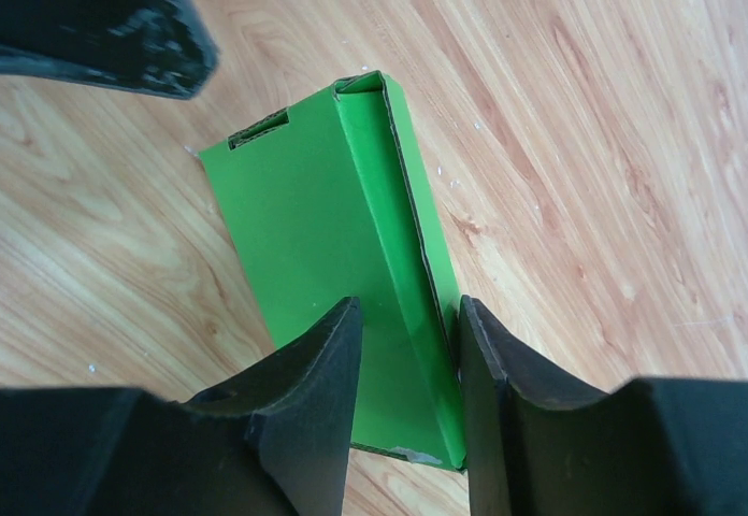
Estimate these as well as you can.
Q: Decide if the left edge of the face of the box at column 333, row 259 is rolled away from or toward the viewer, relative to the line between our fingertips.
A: away from the viewer
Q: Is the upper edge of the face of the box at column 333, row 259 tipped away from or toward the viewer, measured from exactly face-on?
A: toward the viewer
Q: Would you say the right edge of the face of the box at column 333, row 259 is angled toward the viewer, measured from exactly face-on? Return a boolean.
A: true
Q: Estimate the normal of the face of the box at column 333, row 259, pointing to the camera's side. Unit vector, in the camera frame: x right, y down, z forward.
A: [-0.63, 0.34, -0.70]
